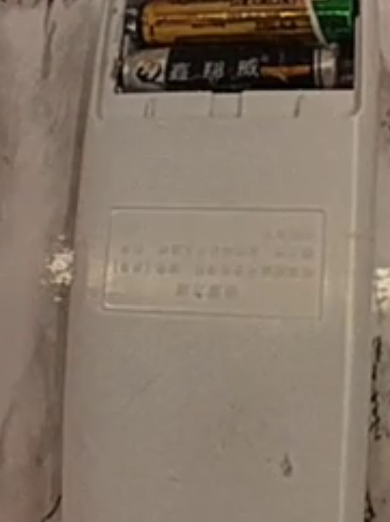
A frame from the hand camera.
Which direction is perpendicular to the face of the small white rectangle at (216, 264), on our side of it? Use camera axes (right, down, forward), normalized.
[-0.27, -0.14, -0.95]
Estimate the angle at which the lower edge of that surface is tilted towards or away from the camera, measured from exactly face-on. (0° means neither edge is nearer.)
Towards by 8°.
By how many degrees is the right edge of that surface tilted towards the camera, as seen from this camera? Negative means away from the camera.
14
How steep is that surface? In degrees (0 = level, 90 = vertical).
1°.
